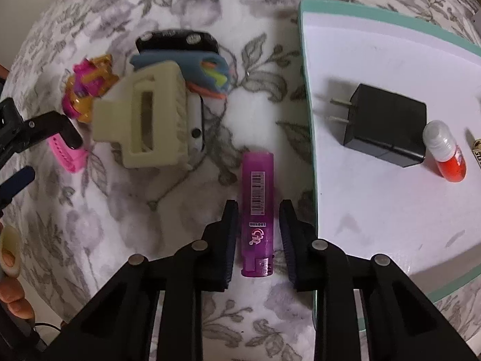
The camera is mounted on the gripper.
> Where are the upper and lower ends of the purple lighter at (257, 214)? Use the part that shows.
(256, 152) and (258, 277)
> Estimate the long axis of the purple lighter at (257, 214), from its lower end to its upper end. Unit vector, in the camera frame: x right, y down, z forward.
x=-0.01, y=-1.00, z=0.02
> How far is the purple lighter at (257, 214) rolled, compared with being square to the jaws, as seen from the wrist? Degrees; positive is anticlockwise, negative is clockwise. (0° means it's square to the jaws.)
1
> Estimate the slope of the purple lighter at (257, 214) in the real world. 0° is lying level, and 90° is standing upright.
1 degree
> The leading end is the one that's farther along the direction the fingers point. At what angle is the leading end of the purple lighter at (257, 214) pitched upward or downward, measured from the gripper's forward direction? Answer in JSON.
{"direction": "up", "degrees": 67}
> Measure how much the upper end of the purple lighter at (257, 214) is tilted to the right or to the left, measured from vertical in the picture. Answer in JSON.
{"direction": "left", "degrees": 1}
